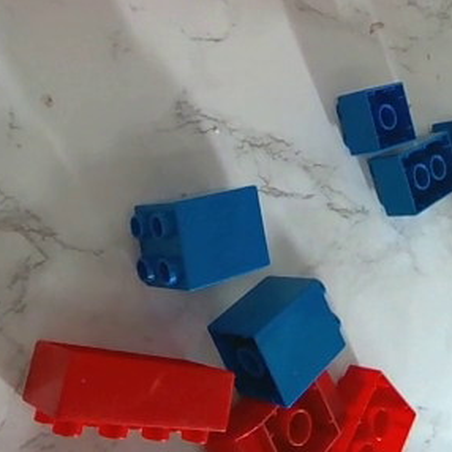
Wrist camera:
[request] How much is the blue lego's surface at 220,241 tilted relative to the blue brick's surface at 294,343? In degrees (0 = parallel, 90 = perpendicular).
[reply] 0°
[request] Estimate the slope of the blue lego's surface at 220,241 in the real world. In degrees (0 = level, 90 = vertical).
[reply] 1°
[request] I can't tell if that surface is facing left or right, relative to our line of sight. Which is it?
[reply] Right
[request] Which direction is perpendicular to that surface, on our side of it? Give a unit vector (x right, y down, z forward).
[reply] [0.58, -0.03, -0.81]
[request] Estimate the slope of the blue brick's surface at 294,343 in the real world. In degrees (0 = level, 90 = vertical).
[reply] 1°
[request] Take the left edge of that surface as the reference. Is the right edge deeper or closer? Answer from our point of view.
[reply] Deeper
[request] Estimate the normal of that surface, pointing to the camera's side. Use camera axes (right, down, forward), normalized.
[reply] [0.58, -0.03, -0.81]
